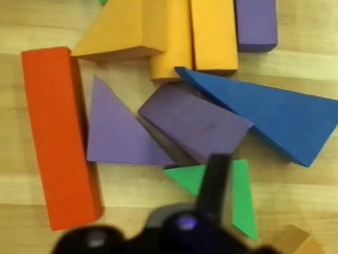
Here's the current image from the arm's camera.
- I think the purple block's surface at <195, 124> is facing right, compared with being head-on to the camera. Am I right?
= No.
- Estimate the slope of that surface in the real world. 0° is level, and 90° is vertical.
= 63°.
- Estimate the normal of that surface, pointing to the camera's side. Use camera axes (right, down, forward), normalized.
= [-0.66, -0.63, -0.41]
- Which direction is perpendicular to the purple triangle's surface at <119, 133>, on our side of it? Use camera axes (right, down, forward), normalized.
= [-0.01, -0.09, -1.00]
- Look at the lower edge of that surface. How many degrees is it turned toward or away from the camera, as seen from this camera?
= 5° toward the camera.
